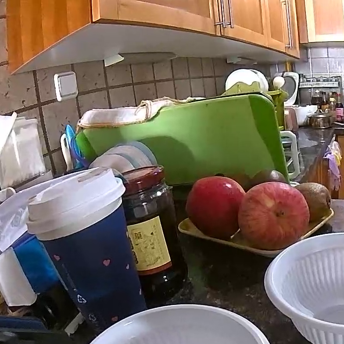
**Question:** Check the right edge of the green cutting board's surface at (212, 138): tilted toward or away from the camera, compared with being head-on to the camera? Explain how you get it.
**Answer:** Normal (right, down, forward): x=-0.38, y=0.60, z=-0.70
Result: toward the camera

